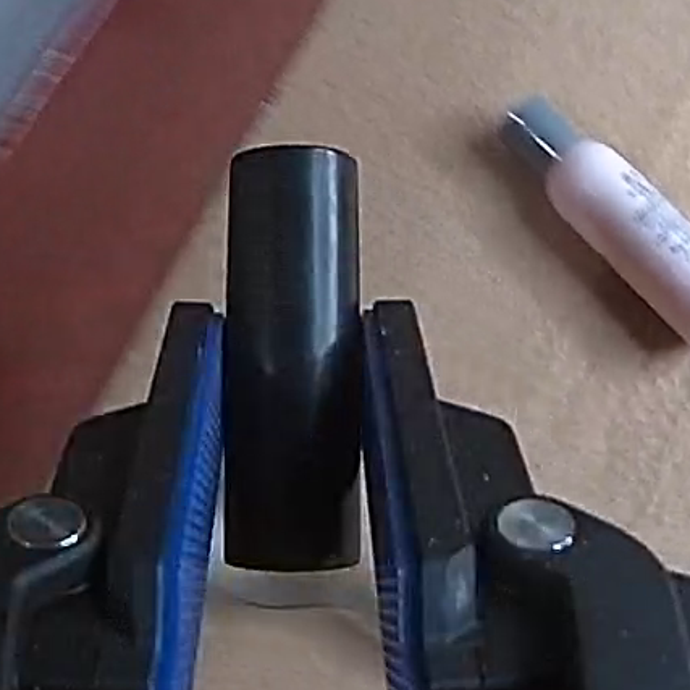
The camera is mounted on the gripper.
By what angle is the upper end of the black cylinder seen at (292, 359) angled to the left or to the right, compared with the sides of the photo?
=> Right by 3 degrees
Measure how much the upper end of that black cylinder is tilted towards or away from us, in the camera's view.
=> 0 degrees
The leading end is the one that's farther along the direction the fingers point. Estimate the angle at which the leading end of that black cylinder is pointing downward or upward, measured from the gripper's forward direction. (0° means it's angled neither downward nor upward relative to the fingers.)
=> Up by 59 degrees
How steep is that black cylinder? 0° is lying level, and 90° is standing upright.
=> 13 degrees
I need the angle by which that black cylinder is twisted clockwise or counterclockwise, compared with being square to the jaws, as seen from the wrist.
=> CW by 3 degrees
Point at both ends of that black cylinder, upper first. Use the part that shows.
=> (302, 146) and (282, 571)
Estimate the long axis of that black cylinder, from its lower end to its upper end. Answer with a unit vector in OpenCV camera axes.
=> (0.04, -1.00, 0.02)
